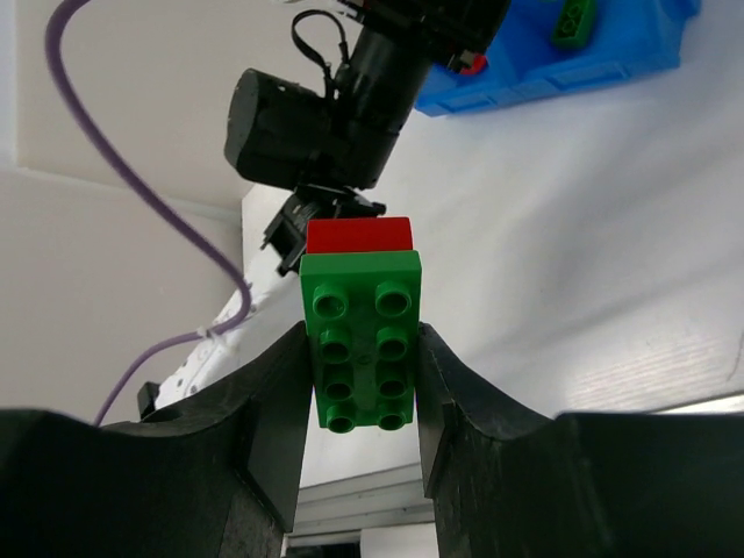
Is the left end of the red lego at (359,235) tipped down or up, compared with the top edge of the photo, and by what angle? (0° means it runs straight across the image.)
down by 2°
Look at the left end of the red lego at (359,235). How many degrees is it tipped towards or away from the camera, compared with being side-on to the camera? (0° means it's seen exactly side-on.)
0°
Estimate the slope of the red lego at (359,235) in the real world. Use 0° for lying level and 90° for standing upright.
52°
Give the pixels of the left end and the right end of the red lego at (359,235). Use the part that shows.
(305,237) and (412,234)
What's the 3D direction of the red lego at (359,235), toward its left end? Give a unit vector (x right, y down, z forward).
x=-1.00, y=0.03, z=-0.03
